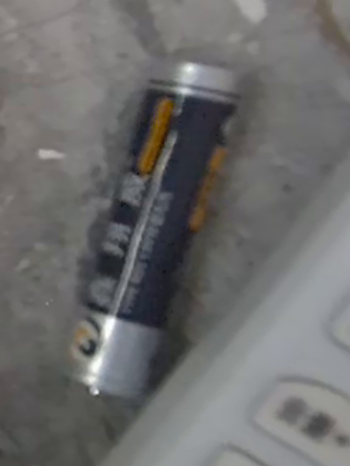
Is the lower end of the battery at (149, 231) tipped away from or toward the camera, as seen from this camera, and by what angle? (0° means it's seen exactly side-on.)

away by 2°

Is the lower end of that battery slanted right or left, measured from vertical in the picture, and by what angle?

left by 17°

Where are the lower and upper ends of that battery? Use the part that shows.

(98, 394) and (202, 62)

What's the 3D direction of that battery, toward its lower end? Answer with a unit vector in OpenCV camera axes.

x=-0.27, y=0.96, z=0.02

